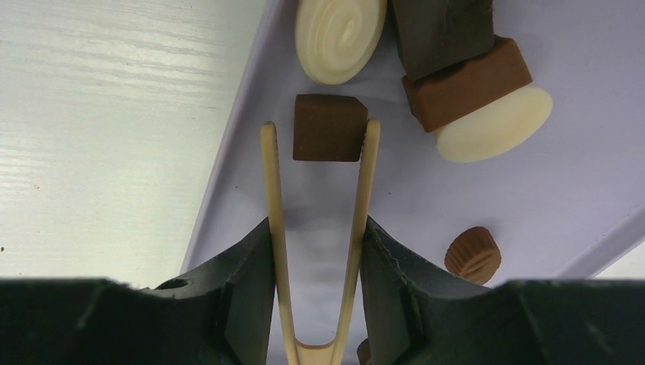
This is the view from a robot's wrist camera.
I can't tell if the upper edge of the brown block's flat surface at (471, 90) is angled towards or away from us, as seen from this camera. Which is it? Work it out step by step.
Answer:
Normal (right, down, forward): [0.03, 0.56, -0.83]
Result: towards
